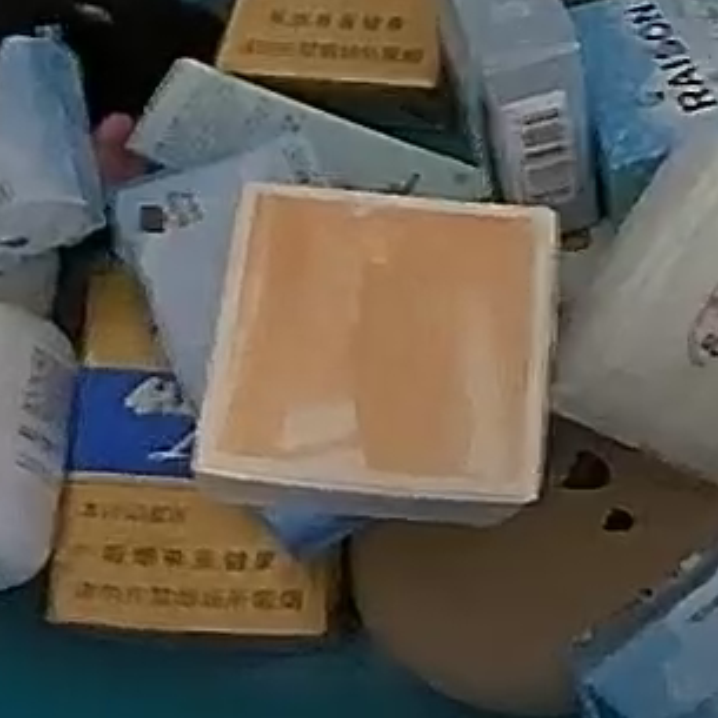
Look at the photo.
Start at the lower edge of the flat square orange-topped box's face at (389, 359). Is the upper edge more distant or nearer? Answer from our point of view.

More distant

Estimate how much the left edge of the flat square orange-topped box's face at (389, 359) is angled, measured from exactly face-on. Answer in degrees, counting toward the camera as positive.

2

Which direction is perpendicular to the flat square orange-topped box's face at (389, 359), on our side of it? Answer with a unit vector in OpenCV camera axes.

x=0.01, y=-0.23, z=-0.97

